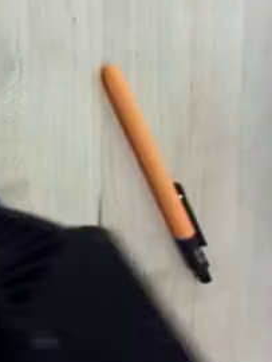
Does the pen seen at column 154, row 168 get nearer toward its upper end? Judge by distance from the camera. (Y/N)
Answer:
Y
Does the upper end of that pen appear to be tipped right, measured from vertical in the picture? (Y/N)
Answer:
N
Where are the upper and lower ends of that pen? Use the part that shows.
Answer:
column 103, row 65 and column 211, row 281
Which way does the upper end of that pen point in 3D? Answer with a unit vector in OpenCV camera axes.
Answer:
(-0.36, -0.85, -0.38)
